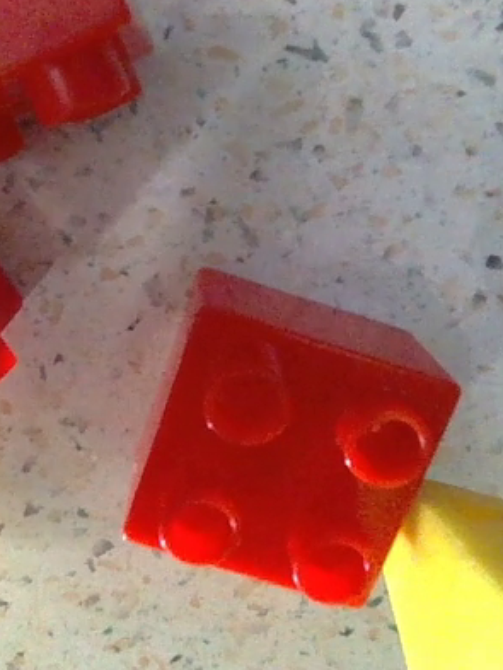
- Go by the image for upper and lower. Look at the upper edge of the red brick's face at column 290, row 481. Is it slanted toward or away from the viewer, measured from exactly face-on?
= toward
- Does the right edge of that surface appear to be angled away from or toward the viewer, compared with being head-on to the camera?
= away
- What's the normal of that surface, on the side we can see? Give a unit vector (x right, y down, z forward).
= [0.08, 0.31, -0.95]
